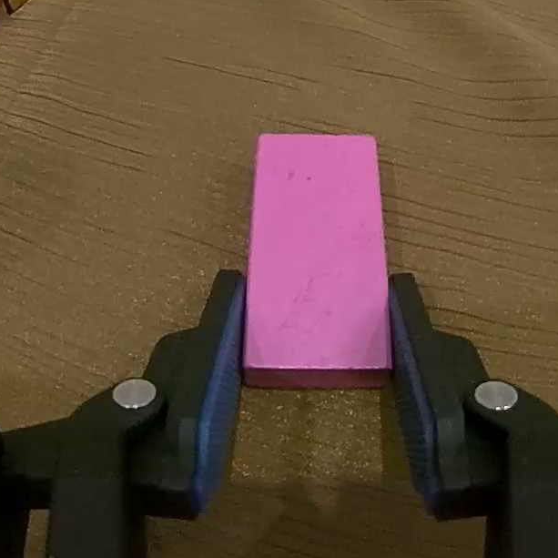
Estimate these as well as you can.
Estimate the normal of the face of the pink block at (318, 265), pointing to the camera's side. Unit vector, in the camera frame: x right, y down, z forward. (-0.02, -0.41, -0.91)
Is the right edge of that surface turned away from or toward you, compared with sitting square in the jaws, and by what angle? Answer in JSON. {"direction": "away", "degrees": 3}
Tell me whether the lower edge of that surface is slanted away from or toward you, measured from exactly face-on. toward
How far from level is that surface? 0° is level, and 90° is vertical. 1 degree
